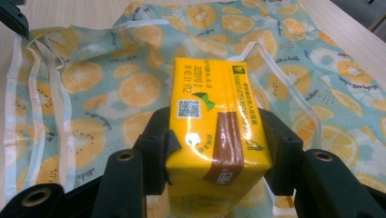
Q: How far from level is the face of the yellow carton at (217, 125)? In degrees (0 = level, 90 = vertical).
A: 2 deg
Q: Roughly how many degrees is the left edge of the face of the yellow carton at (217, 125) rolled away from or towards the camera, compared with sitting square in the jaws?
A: 4 deg towards the camera
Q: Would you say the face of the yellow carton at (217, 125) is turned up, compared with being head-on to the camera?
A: yep
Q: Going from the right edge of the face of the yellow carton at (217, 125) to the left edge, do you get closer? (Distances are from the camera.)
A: yep
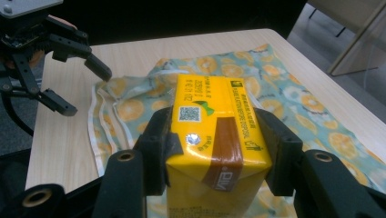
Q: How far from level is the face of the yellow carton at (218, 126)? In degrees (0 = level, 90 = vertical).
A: 3 deg
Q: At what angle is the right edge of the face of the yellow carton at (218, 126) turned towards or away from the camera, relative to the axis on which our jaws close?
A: 5 deg away from the camera
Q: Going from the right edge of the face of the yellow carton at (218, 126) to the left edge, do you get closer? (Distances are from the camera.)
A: yep
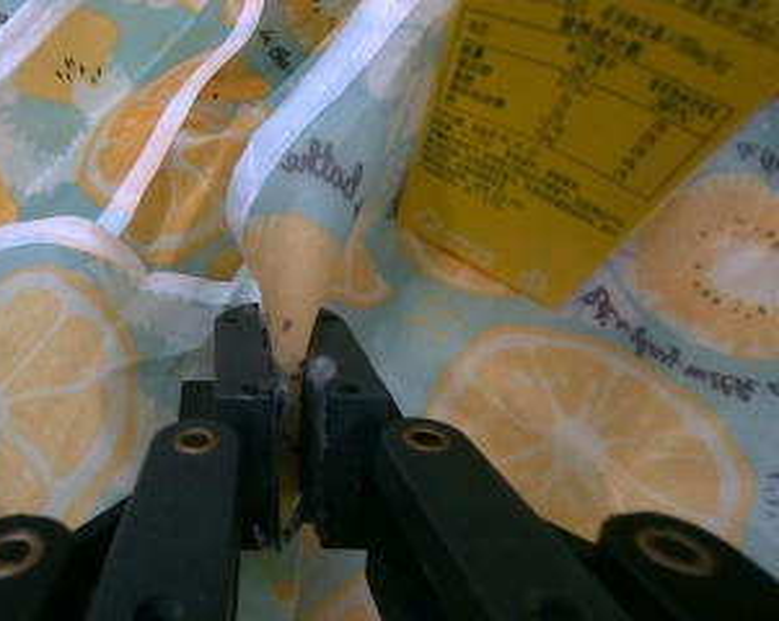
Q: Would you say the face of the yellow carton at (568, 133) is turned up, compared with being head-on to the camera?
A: nope
